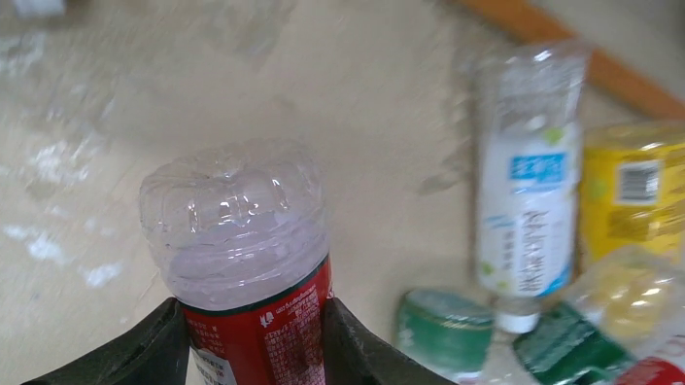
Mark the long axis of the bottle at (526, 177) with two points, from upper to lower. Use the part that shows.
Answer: (532, 45) and (521, 299)
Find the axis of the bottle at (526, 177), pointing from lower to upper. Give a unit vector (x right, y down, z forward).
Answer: x=-0.08, y=-0.98, z=-0.19
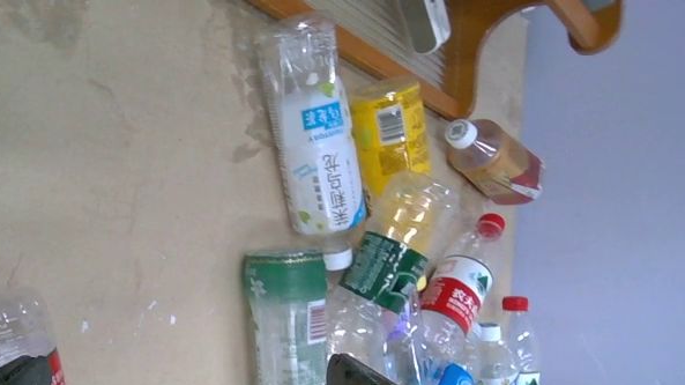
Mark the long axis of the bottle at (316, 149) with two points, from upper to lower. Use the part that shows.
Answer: (292, 17) and (337, 270)
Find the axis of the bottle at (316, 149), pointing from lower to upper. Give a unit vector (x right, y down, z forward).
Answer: x=-0.18, y=-0.97, z=-0.18
